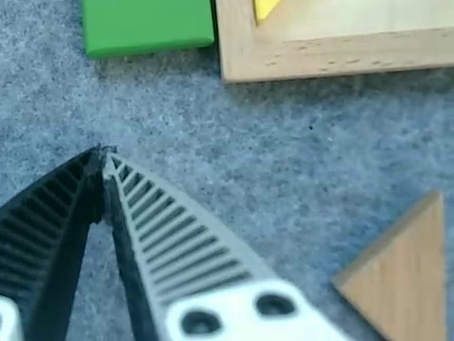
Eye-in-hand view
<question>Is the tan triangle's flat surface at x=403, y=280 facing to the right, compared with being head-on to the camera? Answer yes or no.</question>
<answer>yes</answer>
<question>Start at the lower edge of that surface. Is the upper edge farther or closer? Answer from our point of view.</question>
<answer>closer</answer>
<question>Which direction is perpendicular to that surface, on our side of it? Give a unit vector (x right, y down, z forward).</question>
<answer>(0.09, 0.09, -0.99)</answer>
